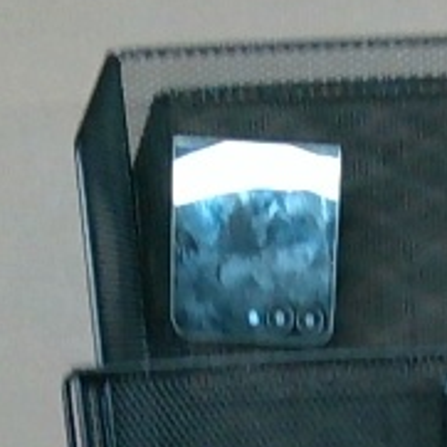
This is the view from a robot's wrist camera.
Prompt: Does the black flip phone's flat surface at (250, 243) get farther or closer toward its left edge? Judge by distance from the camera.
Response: Farther

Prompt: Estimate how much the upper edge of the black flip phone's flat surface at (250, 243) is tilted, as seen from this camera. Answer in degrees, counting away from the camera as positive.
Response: 6

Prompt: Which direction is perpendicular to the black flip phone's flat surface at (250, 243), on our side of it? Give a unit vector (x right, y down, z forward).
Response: x=-0.19, y=-0.12, z=-0.97

